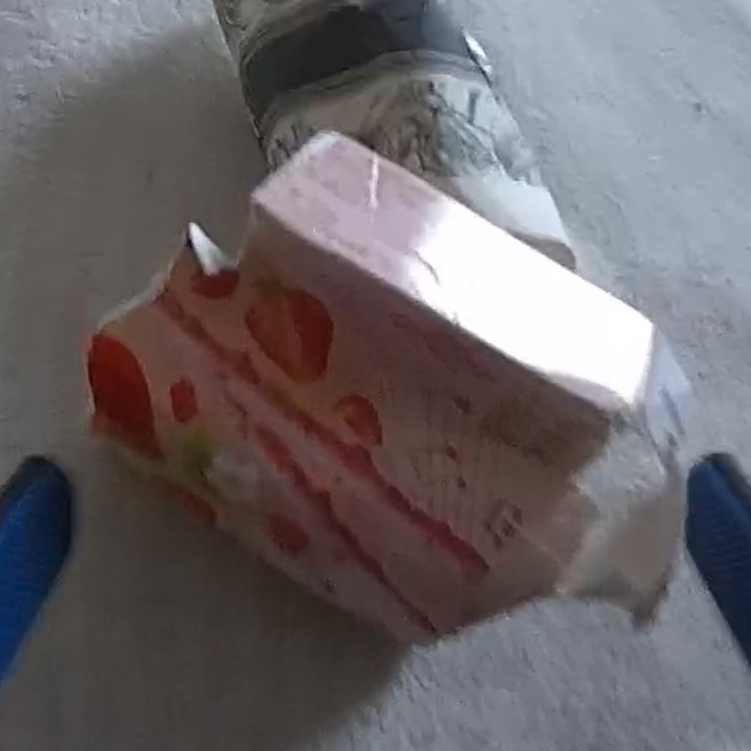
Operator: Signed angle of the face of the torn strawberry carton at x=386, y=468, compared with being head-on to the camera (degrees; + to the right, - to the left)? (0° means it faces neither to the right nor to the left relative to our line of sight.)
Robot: 0
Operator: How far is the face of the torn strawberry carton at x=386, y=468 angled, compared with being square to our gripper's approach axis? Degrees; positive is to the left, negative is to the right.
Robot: 1
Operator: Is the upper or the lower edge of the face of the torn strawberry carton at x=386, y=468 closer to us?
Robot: Upper
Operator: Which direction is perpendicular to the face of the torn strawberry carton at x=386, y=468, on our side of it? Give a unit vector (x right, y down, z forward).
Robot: [-0.01, 0.11, -0.99]
